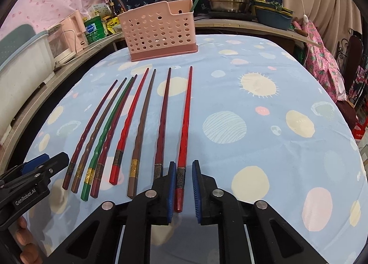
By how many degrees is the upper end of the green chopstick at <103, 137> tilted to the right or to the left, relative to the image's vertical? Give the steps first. Ends: upper <133, 77>; lower <83, 200>
Result: 22° to the right.
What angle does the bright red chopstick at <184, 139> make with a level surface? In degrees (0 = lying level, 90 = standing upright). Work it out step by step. Ends: lower <177, 212>; upper <191, 66>
Axis, upper to lower (right, down, forward): [-0.08, 0.78, -0.62]
Up: [-0.14, -0.62, -0.77]
Result: 0°.
